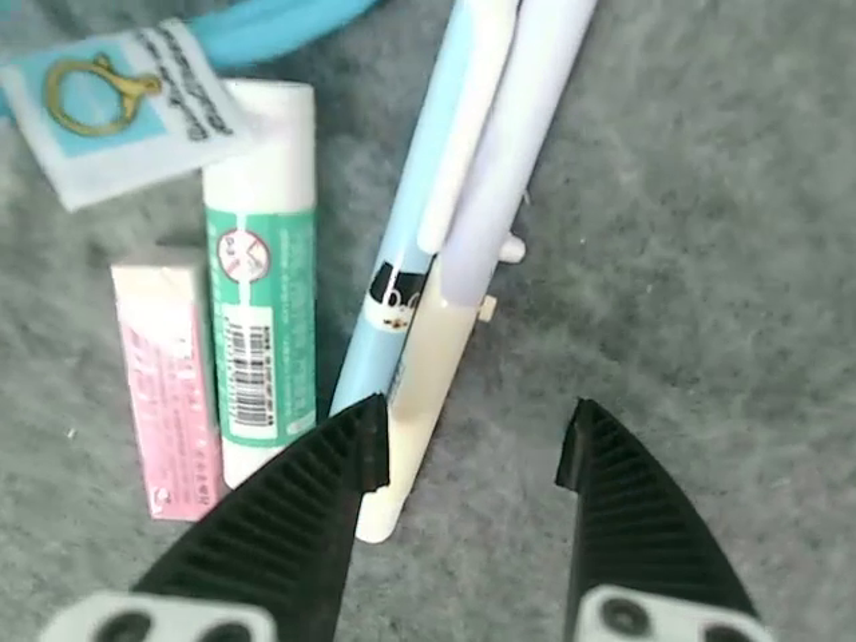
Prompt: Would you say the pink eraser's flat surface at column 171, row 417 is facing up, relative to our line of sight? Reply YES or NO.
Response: NO

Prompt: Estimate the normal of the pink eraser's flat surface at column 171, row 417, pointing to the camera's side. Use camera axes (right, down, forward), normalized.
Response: x=0.05, y=0.37, z=-0.93

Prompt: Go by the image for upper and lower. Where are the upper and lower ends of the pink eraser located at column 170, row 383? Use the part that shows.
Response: column 152, row 246 and column 188, row 521

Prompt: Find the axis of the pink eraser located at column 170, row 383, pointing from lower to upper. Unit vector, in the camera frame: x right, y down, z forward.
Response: x=0.03, y=-0.93, z=-0.36

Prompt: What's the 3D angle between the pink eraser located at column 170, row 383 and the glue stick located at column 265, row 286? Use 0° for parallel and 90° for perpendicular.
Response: 5 deg

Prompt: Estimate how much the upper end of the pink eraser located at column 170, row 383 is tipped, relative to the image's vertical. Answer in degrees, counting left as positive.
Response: 8

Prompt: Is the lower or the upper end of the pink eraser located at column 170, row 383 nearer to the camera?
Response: upper

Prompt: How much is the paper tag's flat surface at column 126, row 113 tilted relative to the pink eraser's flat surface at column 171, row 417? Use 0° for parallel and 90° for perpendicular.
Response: 44 deg

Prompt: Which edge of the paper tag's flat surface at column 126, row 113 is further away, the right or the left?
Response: right

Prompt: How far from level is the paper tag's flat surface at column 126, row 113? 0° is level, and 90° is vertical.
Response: 47 deg

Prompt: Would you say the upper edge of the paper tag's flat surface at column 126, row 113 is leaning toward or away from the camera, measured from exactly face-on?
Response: away

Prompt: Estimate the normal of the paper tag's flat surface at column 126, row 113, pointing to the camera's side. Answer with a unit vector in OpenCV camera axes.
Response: x=0.53, y=-0.19, z=-0.83

